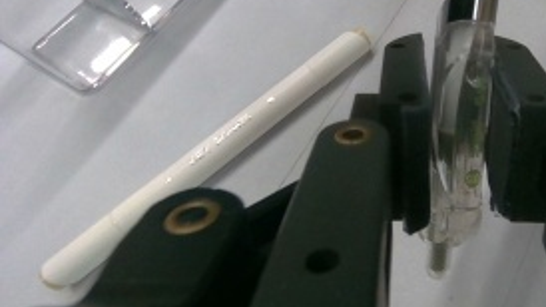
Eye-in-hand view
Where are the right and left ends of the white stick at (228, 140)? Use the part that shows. (366, 35) and (42, 280)
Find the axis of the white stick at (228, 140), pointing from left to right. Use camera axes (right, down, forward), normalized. (0.77, -0.63, -0.07)
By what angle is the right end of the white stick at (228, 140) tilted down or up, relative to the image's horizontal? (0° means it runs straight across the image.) up by 37 degrees
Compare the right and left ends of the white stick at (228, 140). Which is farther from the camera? left
